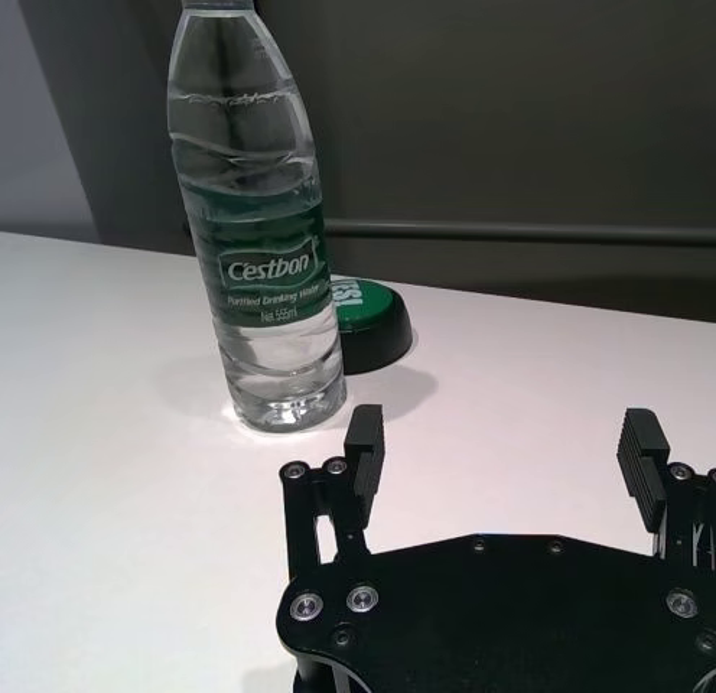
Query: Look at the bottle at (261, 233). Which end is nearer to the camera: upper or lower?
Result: Upper
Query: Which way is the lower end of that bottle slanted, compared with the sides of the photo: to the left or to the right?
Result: Right
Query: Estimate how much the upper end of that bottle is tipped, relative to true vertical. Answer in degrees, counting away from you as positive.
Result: 1
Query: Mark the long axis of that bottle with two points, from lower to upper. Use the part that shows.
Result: (299, 429) and (217, 0)
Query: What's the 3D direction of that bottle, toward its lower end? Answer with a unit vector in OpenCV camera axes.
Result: [0.10, 0.88, 0.47]
